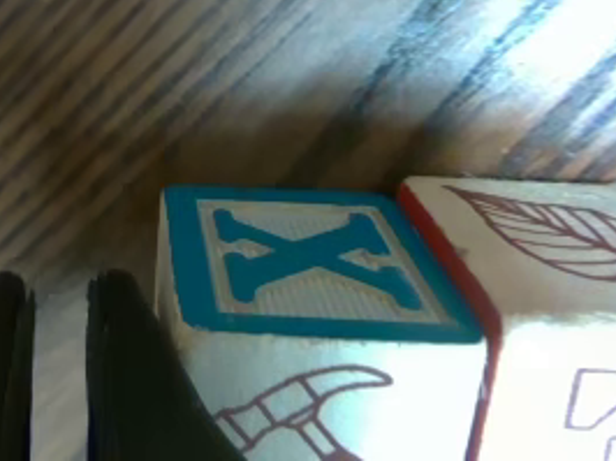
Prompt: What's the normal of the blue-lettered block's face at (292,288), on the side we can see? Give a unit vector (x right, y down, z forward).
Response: (0.16, -0.84, -0.51)

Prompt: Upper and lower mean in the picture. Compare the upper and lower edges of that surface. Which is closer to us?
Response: lower

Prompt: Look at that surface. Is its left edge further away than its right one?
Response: nope

